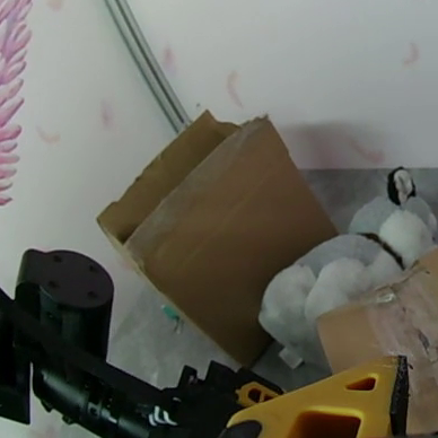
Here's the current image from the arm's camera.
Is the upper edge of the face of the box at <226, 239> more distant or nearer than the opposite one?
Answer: nearer
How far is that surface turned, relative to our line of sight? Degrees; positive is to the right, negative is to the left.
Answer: 29
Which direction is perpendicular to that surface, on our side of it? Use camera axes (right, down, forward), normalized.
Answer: [0.47, 0.17, -0.87]
